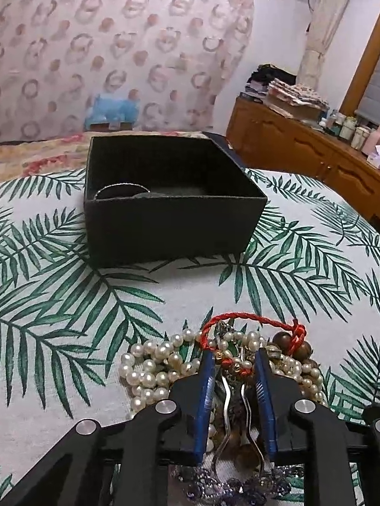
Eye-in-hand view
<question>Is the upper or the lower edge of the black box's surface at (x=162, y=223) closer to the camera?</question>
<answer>The upper edge.</answer>
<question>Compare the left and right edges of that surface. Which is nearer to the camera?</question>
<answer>The left edge.</answer>
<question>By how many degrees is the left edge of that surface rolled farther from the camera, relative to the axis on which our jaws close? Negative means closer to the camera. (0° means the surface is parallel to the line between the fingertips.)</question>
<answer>-23</answer>
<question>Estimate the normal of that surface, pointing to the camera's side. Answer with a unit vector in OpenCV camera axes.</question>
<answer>(0.30, 0.69, -0.66)</answer>
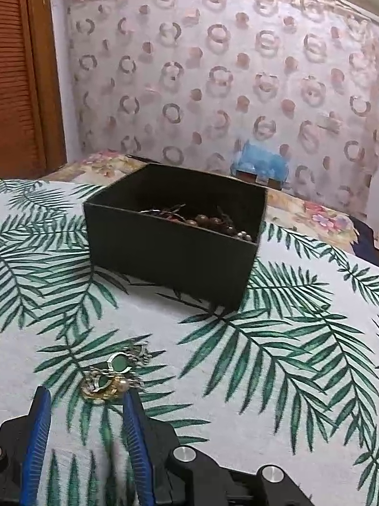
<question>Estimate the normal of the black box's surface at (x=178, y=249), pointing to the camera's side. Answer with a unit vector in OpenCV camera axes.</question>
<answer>(-0.30, 0.50, -0.81)</answer>
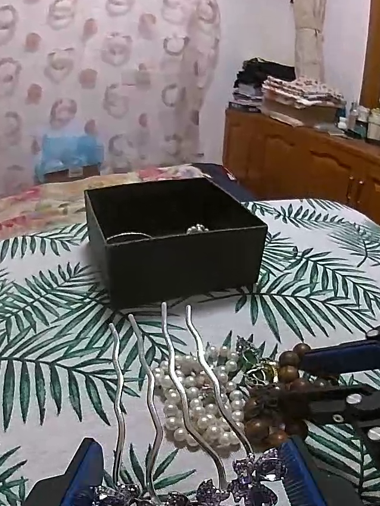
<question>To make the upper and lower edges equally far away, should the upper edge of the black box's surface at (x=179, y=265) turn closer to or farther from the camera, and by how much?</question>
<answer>Turn it farther from the camera by 33 deg.</answer>
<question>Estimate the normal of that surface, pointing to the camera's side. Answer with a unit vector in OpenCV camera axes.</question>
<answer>(0.36, 0.49, -0.79)</answer>
